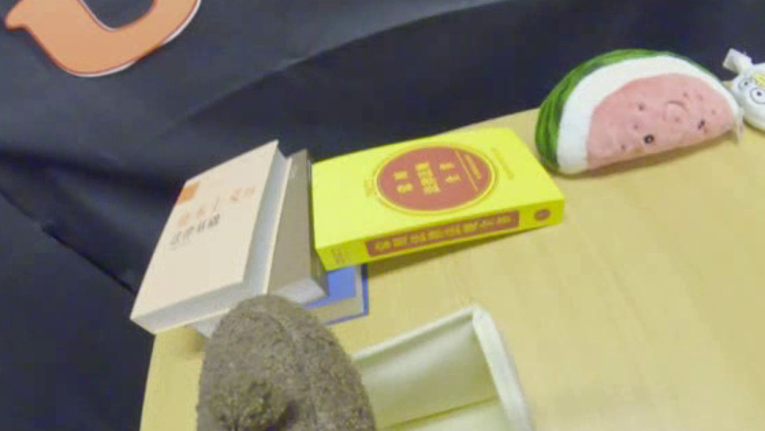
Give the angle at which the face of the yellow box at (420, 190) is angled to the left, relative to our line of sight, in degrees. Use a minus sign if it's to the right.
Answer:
11
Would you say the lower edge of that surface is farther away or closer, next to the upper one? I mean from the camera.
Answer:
Closer
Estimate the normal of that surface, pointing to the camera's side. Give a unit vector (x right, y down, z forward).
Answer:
x=-0.19, y=-0.70, z=-0.69
